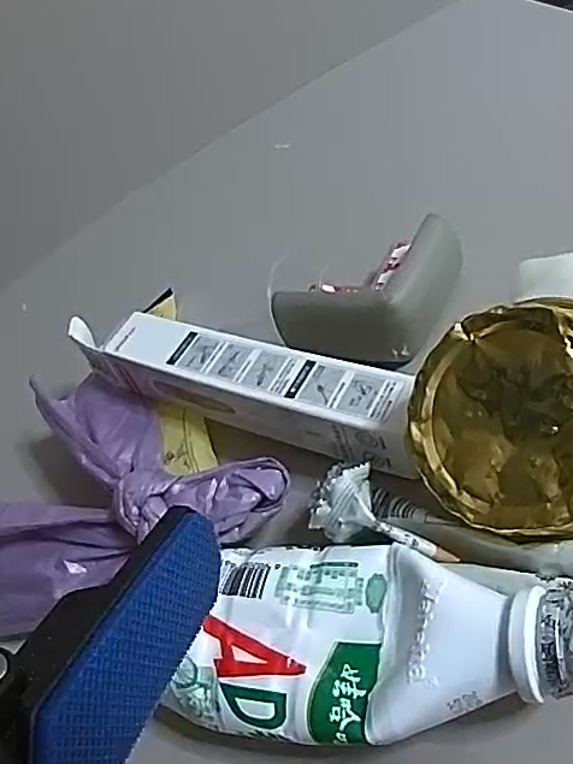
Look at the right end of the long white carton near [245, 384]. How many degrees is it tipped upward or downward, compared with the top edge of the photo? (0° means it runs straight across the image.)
Down by 16°

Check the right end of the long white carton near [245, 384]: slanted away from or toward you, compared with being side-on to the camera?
Toward

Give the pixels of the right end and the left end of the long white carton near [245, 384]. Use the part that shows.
[426, 433] and [67, 329]

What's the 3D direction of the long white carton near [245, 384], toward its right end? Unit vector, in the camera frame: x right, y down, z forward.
[0.84, 0.22, -0.49]

